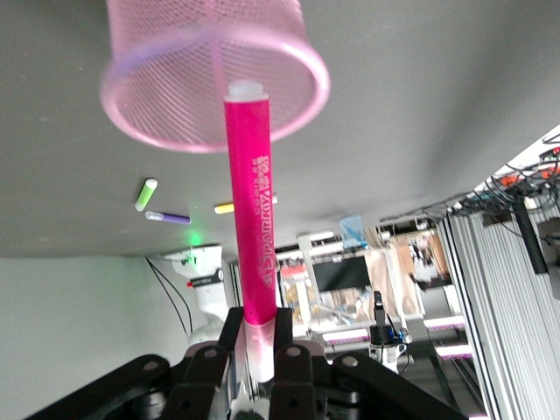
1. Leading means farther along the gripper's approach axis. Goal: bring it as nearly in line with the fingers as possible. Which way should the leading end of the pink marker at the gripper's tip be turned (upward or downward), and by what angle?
turn it upward by 69°
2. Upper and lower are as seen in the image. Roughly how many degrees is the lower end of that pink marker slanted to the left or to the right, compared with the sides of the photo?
to the right by 4°
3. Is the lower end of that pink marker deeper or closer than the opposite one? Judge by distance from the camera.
deeper
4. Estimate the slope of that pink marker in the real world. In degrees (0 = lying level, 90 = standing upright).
52°
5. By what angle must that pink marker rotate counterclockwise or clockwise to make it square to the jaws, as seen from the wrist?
0°
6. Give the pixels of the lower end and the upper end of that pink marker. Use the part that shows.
(x=264, y=381) and (x=245, y=80)
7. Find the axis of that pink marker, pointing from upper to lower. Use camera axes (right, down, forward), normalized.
(0.02, 0.90, 0.43)
